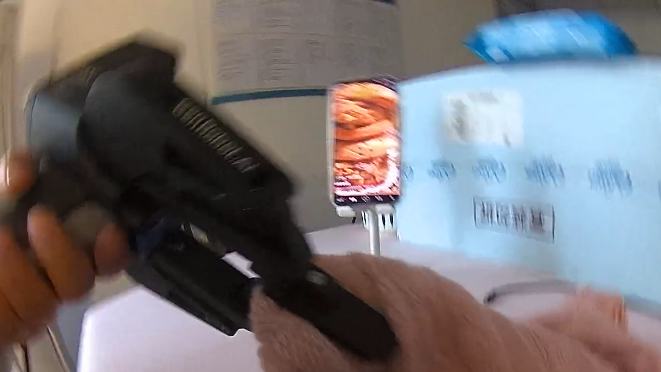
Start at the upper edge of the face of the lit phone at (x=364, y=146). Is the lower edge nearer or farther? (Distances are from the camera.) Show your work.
Normal (right, down, forward): [-0.53, -0.23, -0.81]
Result: Nearer

